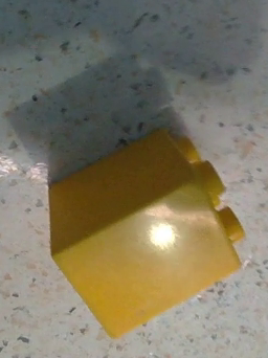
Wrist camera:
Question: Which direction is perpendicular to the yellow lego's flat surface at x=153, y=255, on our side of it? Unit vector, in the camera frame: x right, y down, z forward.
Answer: x=0.20, y=0.47, z=-0.86

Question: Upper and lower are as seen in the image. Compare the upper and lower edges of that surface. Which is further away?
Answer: The lower edge

